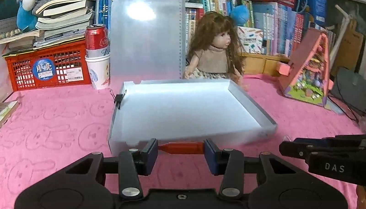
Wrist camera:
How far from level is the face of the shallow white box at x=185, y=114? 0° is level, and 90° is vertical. 2°
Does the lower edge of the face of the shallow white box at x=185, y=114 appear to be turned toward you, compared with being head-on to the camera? Yes
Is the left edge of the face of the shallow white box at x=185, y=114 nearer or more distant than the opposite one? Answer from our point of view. Nearer
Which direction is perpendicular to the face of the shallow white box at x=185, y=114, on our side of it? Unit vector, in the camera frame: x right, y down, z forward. [0.08, -0.85, -0.52]
